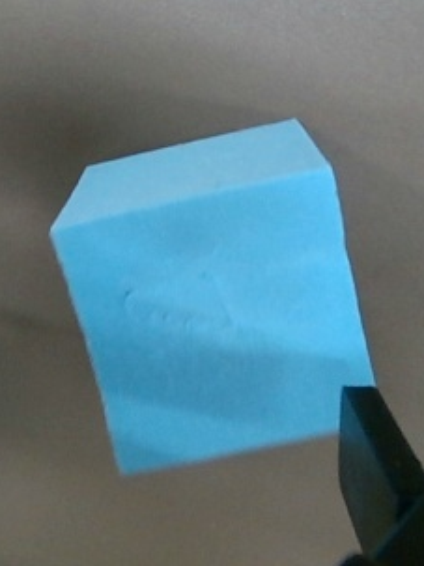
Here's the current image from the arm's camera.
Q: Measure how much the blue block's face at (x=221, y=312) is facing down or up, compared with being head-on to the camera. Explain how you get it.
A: Normal (right, down, forward): x=0.02, y=0.37, z=-0.93
Result: Down by 24°.
